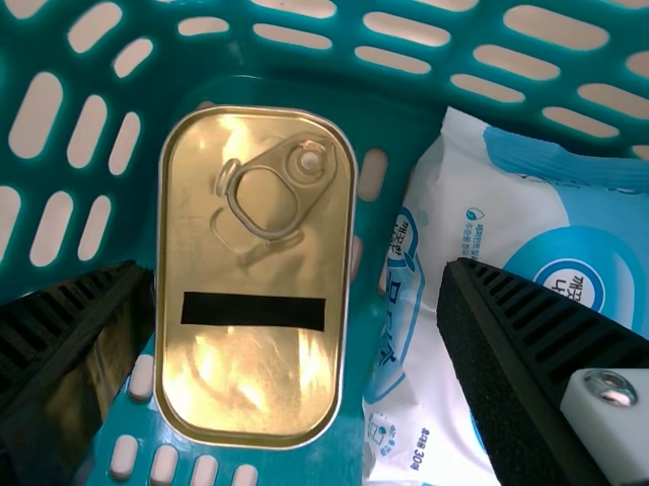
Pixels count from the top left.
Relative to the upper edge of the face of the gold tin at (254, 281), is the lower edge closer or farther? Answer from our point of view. Farther
